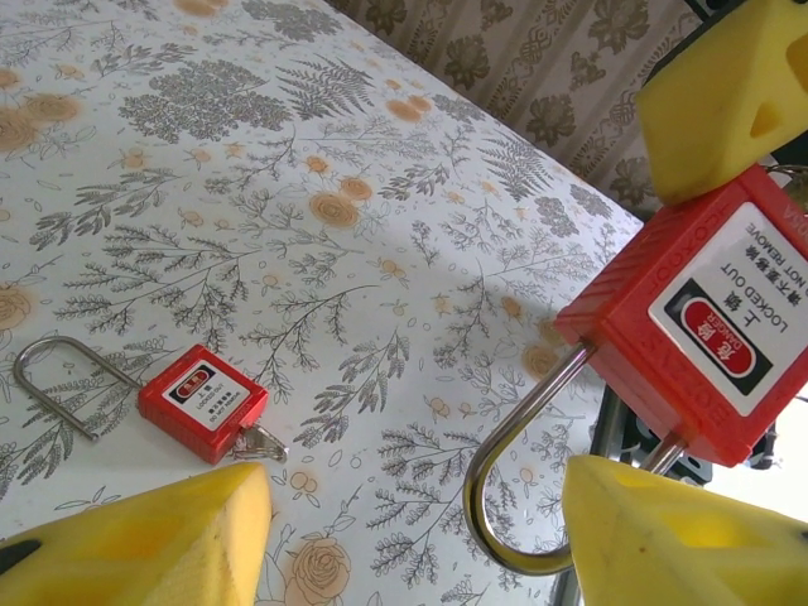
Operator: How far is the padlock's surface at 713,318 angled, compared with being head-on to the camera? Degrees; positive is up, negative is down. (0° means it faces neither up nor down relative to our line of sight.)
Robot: 2
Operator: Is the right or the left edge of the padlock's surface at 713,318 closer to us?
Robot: left
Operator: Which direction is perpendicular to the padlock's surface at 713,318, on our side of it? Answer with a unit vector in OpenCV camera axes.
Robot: [0.10, -0.05, -0.99]
